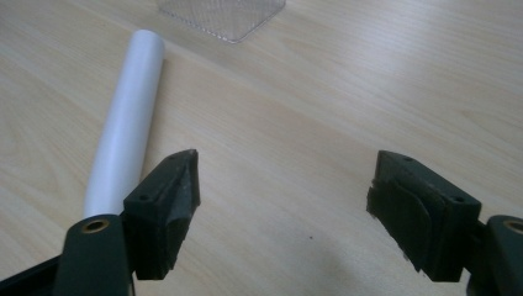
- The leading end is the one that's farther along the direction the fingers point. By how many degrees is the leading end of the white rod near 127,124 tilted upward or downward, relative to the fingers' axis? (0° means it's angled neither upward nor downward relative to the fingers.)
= Upward by 44°
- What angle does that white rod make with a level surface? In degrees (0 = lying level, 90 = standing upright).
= 4°
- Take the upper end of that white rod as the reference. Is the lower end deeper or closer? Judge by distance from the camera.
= Closer
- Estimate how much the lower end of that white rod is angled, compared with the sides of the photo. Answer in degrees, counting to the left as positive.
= 14
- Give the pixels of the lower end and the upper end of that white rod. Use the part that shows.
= 103,219 and 150,31
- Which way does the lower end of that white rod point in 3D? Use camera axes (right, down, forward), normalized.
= (0.02, 0.89, -0.46)
